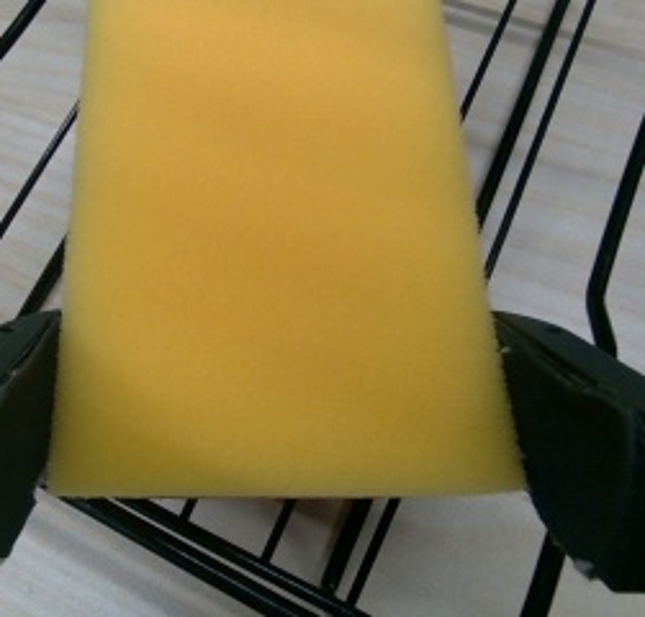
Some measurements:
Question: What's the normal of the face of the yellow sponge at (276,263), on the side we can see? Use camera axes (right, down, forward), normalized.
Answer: [0.17, -0.19, -0.97]

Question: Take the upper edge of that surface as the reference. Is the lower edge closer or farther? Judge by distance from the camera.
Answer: Closer.

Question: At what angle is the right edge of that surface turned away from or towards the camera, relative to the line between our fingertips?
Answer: Towards by 1°.

